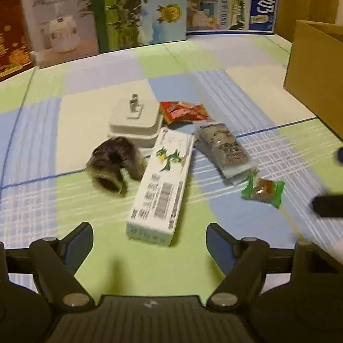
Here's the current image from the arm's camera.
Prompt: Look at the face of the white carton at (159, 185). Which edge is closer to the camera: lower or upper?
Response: lower

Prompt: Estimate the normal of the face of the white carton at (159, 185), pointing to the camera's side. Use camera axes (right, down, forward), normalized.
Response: (0.16, -0.66, -0.74)

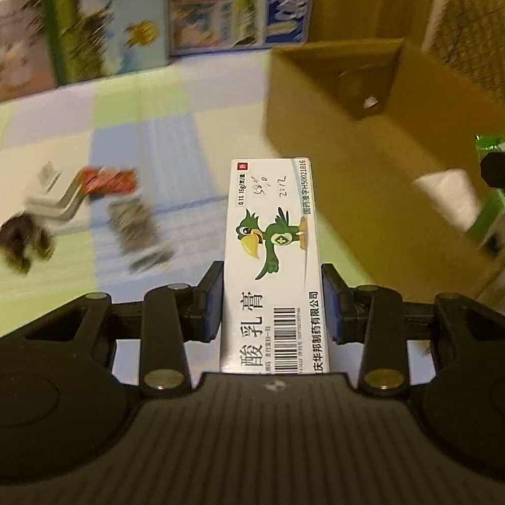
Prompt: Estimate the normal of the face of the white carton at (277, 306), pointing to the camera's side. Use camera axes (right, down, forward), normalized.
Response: (-0.01, -0.40, -0.92)

